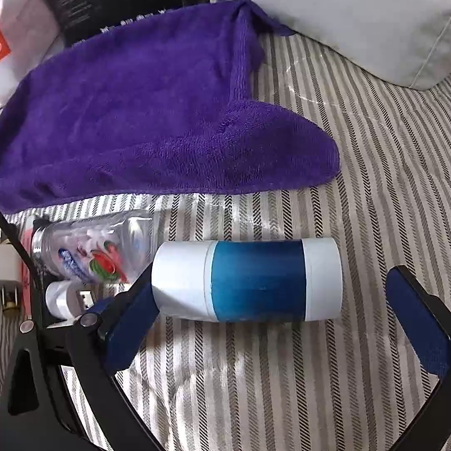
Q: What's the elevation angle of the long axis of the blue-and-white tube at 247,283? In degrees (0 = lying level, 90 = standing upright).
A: 1°
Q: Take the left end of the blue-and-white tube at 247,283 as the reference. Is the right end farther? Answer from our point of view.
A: Nope
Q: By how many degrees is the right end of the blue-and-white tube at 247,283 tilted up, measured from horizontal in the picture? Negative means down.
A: 3
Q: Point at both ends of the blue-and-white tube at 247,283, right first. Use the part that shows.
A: 342,273 and 152,283
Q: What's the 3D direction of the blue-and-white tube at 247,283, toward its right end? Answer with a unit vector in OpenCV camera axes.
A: (0.98, -0.07, -0.19)
